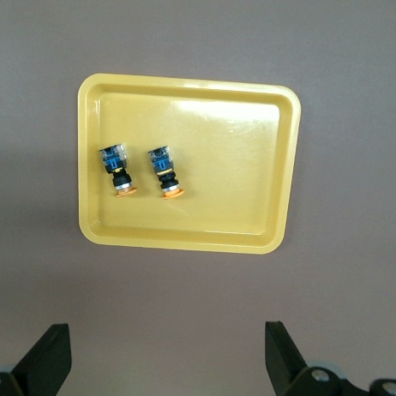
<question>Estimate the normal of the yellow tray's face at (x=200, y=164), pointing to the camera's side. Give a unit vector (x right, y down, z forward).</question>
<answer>x=0.02, y=0.21, z=-0.98</answer>
